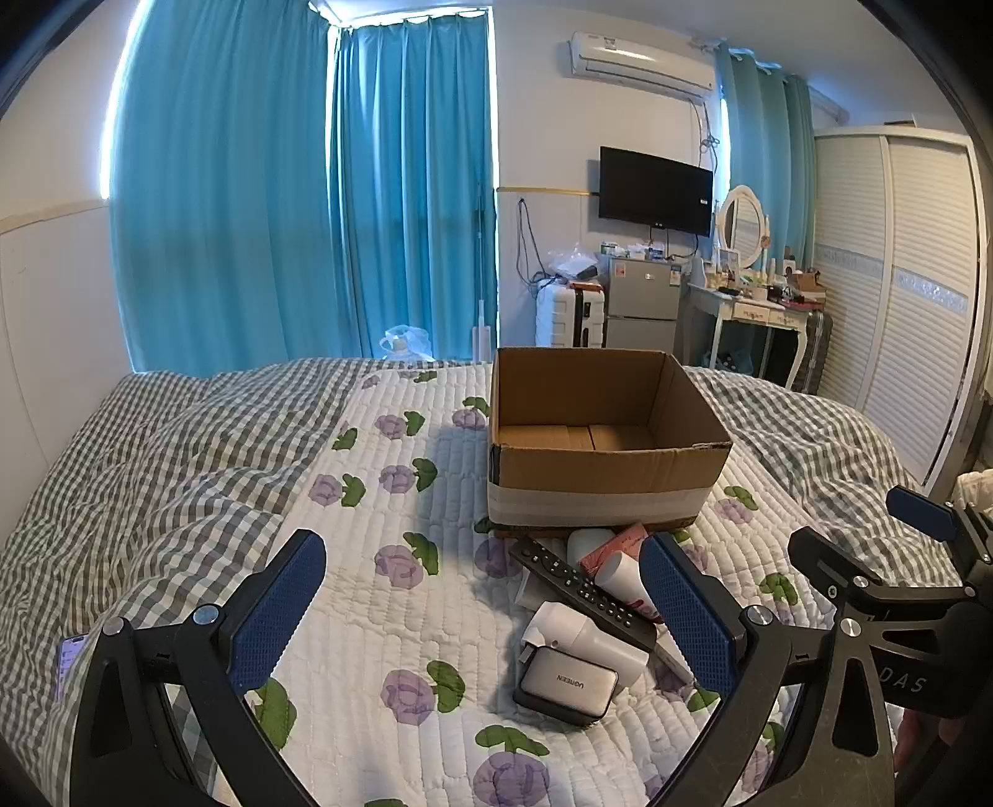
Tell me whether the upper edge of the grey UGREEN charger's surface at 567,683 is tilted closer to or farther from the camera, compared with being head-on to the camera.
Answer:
Farther.
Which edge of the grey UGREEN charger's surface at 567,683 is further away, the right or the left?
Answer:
Right.
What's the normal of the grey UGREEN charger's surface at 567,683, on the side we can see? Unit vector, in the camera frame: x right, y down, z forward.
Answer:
(0.08, -0.85, -0.52)
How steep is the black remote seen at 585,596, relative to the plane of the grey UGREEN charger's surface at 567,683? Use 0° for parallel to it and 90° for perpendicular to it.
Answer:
11°.
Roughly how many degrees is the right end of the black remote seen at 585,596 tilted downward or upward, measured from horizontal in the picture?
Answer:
36° down.
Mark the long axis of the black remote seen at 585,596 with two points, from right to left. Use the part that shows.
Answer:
657,645 and 514,543
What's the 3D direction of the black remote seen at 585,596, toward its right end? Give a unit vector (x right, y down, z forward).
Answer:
(0.78, 0.52, -0.36)
